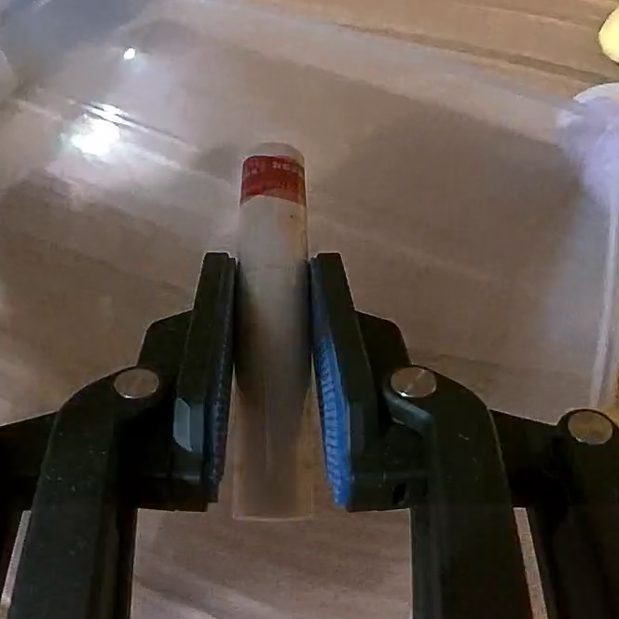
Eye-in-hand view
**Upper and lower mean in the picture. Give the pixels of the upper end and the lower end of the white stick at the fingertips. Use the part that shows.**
(272, 144) and (272, 519)

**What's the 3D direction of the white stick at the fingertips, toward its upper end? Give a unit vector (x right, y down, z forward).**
(-0.03, -0.95, 0.32)

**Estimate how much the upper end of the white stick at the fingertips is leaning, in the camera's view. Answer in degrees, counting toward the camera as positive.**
-19

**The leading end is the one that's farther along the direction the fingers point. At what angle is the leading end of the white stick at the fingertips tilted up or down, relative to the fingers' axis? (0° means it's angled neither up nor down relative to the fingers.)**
39° up

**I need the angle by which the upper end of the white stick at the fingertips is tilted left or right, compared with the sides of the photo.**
0°

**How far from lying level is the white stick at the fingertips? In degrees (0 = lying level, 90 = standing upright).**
5°

